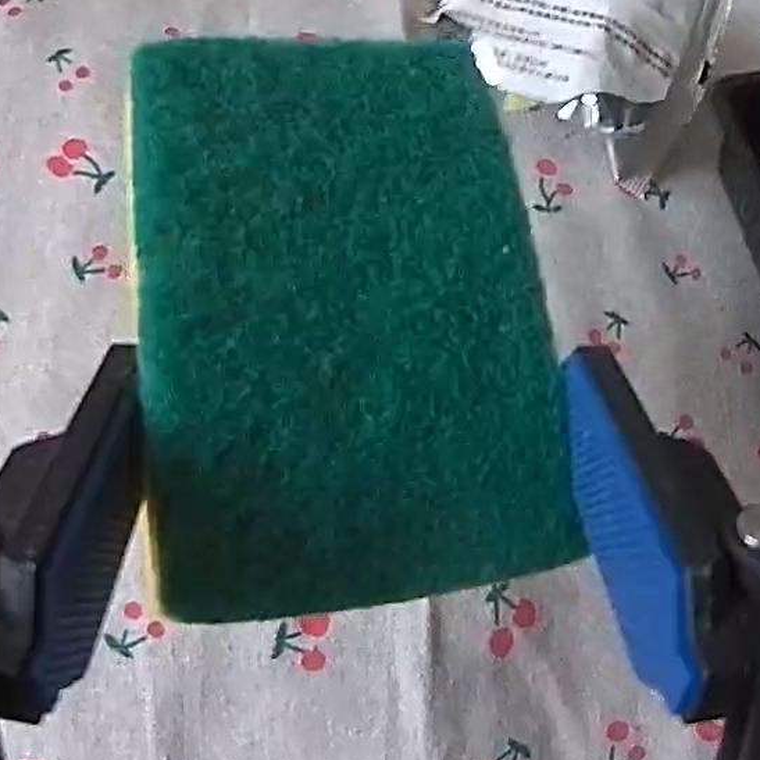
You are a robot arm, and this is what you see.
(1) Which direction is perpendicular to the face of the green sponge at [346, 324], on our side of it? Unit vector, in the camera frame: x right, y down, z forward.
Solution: (0.22, -0.21, -0.95)
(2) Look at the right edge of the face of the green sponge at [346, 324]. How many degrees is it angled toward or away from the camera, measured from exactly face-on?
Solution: 11° away.
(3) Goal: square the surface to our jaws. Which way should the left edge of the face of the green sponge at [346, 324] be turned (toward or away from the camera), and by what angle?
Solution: Turn it 11° away from the camera.
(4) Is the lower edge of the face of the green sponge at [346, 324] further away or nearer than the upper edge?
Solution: Nearer.
